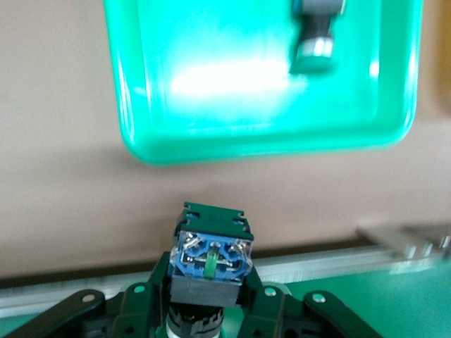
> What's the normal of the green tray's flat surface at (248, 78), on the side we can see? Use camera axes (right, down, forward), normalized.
[0.07, 0.17, -0.98]
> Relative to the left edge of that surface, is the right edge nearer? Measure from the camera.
Nope
